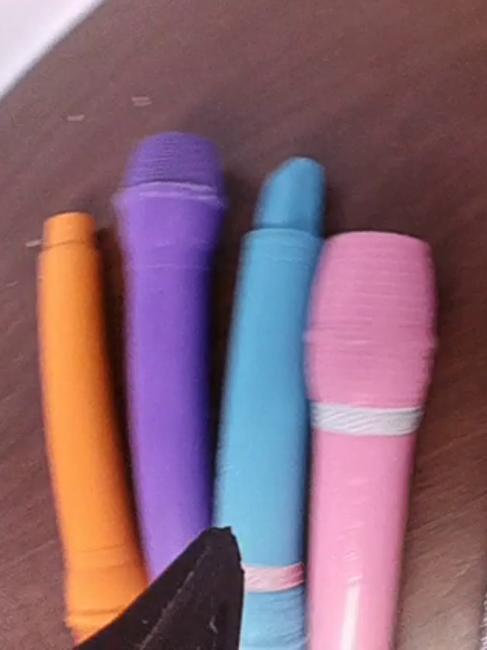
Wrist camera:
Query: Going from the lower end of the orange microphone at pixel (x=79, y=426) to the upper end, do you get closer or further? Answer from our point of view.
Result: further
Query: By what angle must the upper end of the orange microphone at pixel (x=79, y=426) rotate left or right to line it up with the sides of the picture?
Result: turn it 6° right
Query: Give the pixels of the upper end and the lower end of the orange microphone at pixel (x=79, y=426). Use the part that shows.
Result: (x=73, y=213) and (x=118, y=636)
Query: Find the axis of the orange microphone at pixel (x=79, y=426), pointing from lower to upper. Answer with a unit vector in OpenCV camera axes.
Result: [-0.15, -0.94, 0.31]
